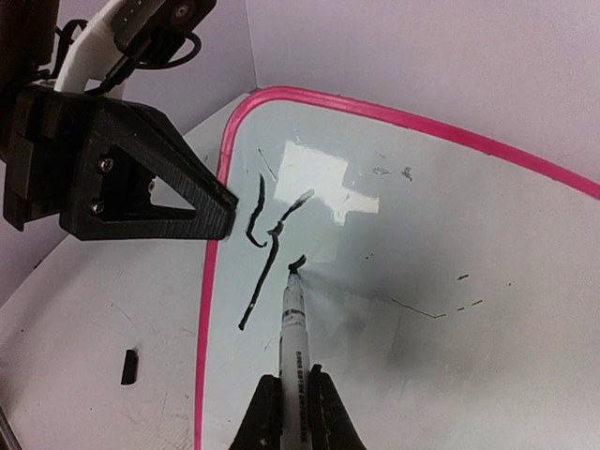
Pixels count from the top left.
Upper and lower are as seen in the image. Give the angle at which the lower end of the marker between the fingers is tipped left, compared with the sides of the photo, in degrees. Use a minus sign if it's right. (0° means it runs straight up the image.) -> 0
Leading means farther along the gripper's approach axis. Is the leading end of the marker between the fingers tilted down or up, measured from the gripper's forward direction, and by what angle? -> up by 1°
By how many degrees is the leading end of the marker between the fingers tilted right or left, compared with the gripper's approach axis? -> 0°
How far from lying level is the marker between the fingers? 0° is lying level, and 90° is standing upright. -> 25°
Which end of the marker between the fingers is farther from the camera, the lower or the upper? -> upper
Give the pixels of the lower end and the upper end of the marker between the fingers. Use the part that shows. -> (295, 449) and (293, 272)
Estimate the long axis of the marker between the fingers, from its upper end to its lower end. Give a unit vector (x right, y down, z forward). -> x=0.02, y=0.46, z=-0.89
